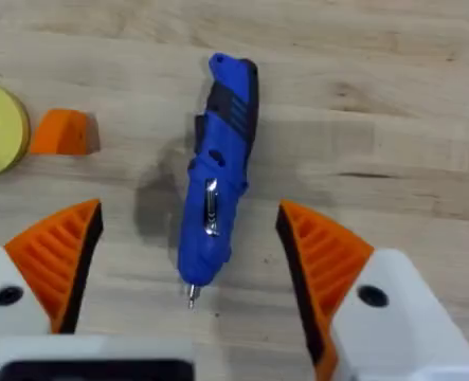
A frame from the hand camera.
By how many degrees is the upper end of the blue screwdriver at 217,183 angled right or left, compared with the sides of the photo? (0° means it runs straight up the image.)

11 deg right

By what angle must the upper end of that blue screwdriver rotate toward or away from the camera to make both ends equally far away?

0 deg

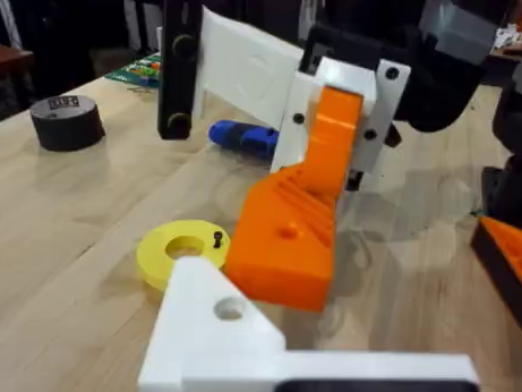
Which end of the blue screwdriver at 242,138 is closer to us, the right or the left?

Right

